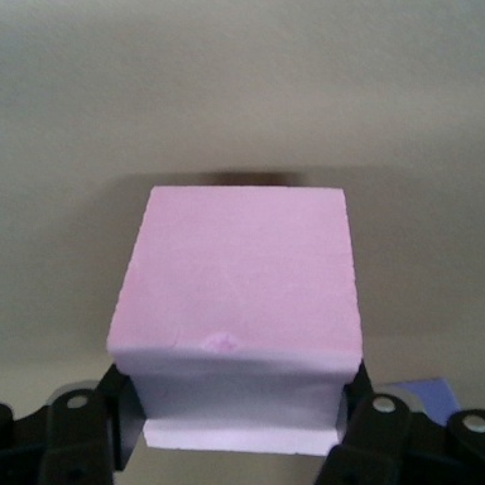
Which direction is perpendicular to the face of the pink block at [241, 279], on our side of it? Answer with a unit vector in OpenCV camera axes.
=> [-0.04, -0.62, -0.79]
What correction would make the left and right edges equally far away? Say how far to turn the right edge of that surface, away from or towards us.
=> turn it away from us by 3 degrees
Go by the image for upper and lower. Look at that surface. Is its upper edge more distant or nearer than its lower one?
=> more distant
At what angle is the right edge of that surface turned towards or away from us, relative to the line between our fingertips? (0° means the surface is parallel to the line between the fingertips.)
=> away from us by 2 degrees
